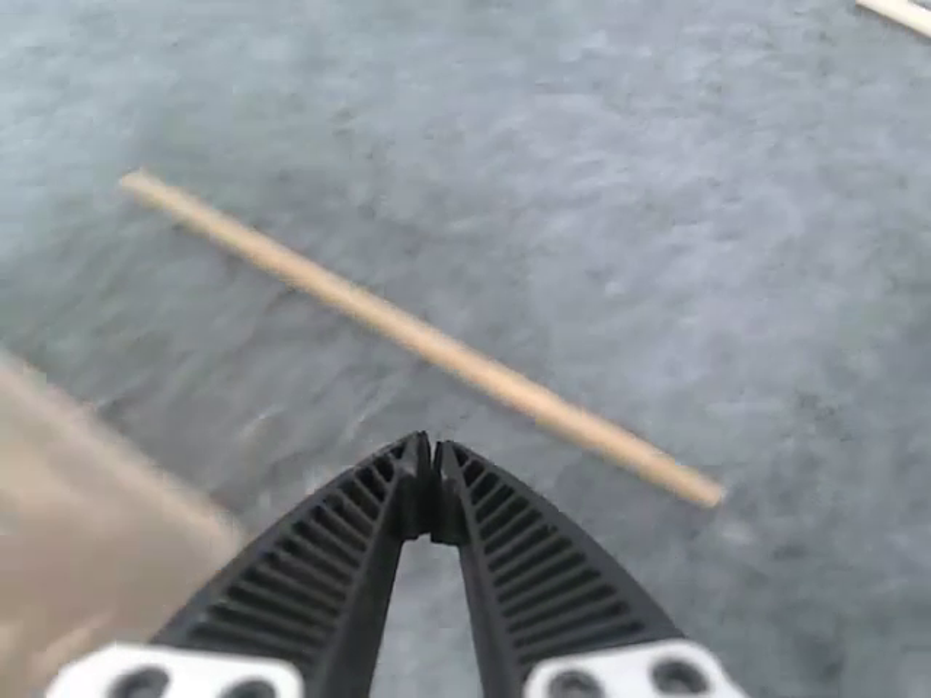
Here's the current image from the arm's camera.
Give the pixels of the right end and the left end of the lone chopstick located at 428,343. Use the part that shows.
722,503 and 123,175
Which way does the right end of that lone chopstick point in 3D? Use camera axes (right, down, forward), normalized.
(0.83, 0.45, -0.34)
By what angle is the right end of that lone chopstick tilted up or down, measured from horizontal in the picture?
down by 29°
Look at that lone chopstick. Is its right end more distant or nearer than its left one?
nearer
